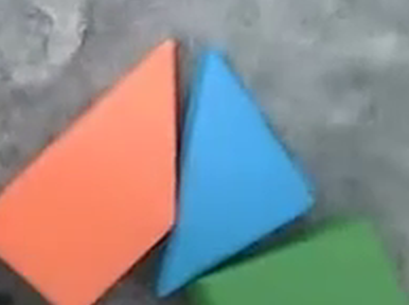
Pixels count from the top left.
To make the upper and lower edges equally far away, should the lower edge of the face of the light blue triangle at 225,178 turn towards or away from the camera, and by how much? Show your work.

Normal (right, down, forward): x=0.31, y=-0.05, z=-0.95
Result: Turn it 2° away from the camera.

